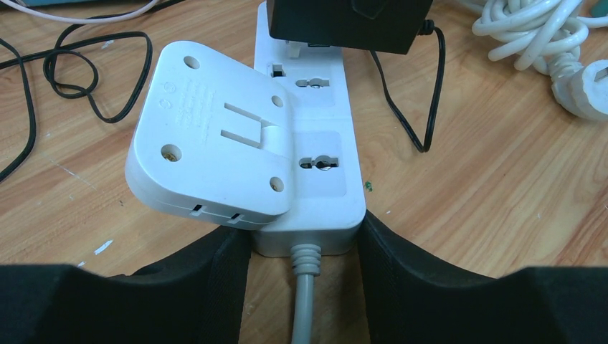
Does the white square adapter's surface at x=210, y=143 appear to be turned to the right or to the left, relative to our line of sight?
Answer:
Right
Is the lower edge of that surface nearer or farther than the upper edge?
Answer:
Nearer
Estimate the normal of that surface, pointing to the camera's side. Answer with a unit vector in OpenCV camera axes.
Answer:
(0.59, -0.45, -0.67)
